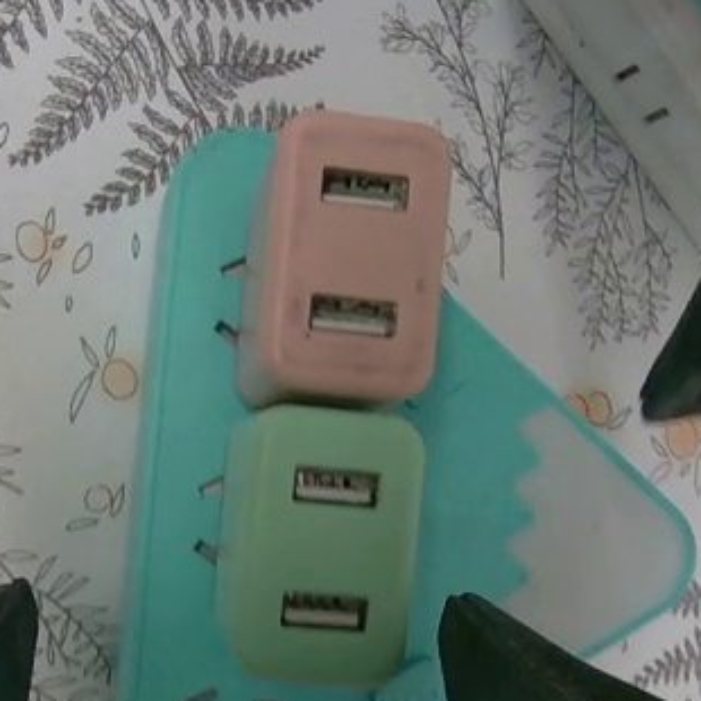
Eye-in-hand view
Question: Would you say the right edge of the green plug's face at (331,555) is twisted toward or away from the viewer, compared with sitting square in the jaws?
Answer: Away.

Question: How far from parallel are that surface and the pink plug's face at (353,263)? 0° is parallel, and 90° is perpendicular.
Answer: 2°.

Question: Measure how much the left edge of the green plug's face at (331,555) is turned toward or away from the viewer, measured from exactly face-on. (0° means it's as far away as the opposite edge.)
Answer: 14° toward.

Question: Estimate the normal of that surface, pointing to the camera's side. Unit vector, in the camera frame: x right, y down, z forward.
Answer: [0.27, -0.11, -0.96]

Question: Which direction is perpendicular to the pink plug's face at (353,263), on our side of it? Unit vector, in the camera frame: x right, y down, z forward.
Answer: [0.23, -0.13, -0.97]

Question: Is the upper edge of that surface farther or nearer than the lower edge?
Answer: Farther.

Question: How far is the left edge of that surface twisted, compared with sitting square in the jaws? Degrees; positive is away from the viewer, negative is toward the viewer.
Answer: -7

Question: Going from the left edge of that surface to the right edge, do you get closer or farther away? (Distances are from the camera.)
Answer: Farther away.

